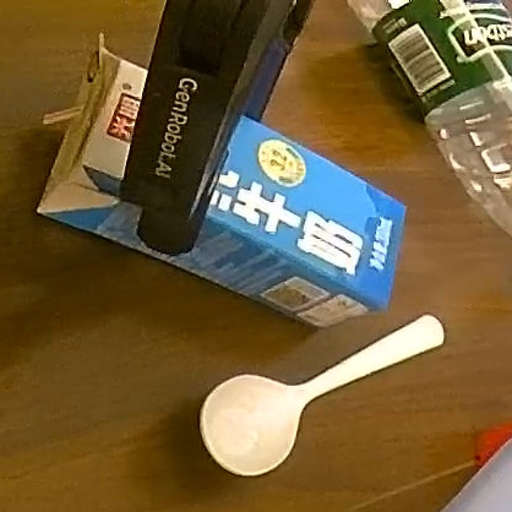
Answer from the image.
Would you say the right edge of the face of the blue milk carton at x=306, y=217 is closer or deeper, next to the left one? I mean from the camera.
deeper
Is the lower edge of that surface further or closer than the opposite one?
closer
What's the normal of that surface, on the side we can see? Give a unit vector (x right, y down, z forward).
x=0.56, y=-0.40, z=-0.72
